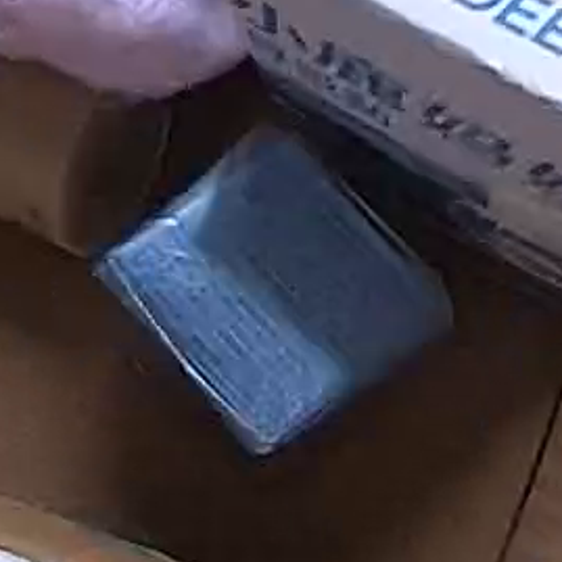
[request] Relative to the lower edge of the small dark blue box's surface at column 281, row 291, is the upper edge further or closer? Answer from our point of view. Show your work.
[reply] Normal (right, down, forward): x=0.05, y=-0.15, z=-0.99
Result: Further
